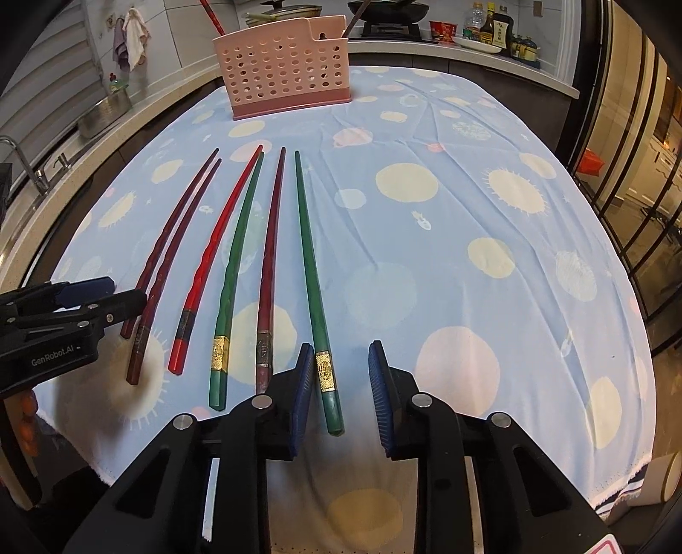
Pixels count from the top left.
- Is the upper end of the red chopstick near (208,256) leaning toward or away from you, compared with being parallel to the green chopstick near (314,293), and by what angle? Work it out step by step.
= Ends: upper (261,145); lower (174,374)
Axis, lower to upper (right, down, forward): x=0.03, y=-0.83, z=0.56
Other ends: upper (296,151); lower (337,435)
Other axis, lower to upper: x=-0.17, y=-0.80, z=0.57
Result: 7 degrees toward me
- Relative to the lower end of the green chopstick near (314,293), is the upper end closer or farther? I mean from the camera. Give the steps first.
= Ends: upper (296,151); lower (337,435)
Axis, lower to upper (right, down, forward): x=-0.17, y=-0.80, z=0.57
Result: Farther
